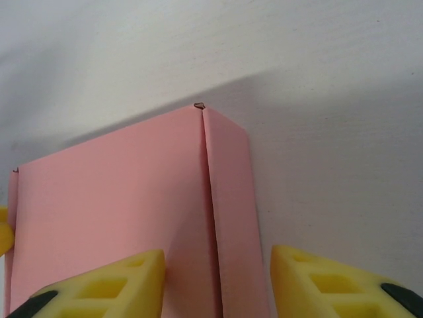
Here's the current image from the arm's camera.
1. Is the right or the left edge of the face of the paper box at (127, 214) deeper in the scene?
the left edge
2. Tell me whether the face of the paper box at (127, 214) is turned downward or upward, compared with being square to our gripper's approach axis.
upward
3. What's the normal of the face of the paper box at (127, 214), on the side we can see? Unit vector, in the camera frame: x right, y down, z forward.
(-0.51, -0.09, -0.86)
